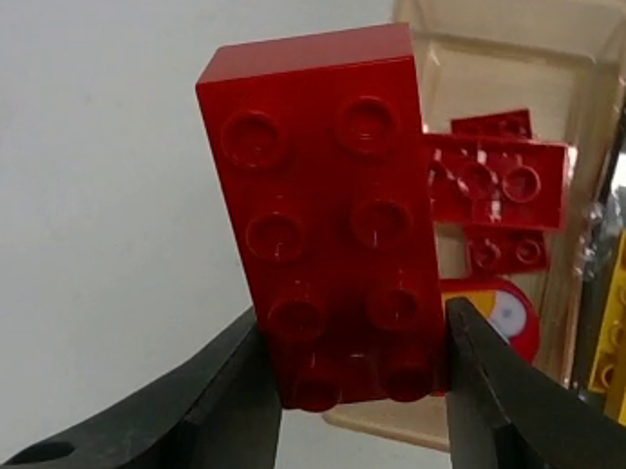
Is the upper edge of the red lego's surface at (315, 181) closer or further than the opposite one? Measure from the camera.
closer
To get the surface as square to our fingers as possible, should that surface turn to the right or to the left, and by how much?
turn it left by 2 deg
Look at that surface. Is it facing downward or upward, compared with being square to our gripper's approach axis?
up
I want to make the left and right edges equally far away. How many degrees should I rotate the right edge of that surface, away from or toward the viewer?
turn it away from the viewer by 4 deg
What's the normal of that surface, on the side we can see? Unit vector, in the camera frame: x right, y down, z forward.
[-0.07, 0.47, -0.88]
